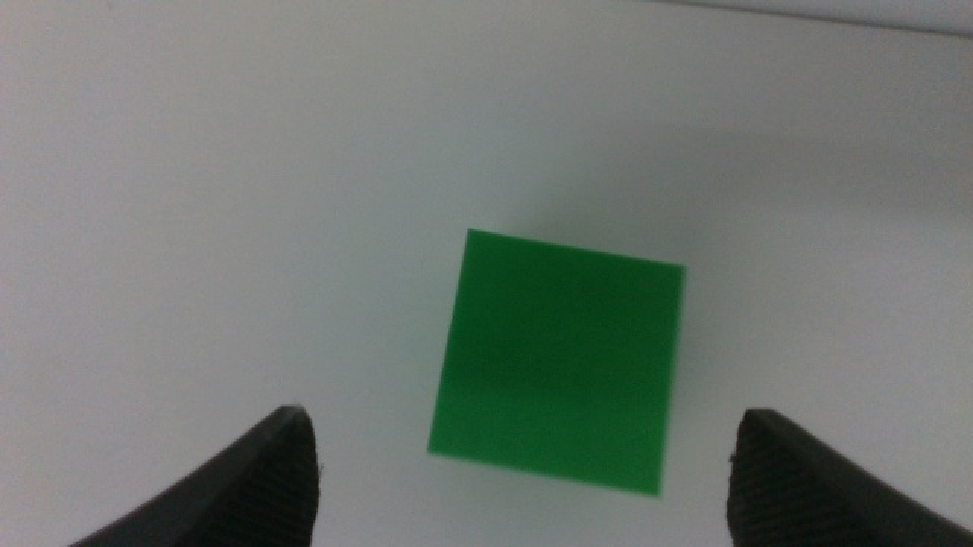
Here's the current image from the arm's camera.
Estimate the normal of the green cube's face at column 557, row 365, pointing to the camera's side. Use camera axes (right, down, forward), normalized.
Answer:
[0.00, -0.17, -0.98]
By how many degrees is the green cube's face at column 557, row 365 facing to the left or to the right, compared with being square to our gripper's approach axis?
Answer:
0 degrees.
